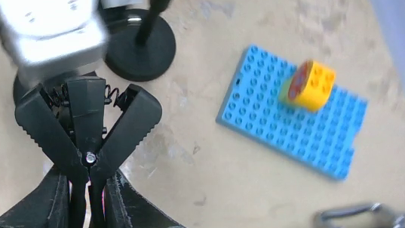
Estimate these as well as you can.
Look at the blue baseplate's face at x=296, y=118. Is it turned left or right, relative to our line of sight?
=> right
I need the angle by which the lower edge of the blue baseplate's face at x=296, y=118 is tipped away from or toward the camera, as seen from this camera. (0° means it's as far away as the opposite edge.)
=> toward by 18 deg
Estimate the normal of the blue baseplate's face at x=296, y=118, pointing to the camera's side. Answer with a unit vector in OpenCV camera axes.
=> (0.38, -0.27, -0.88)
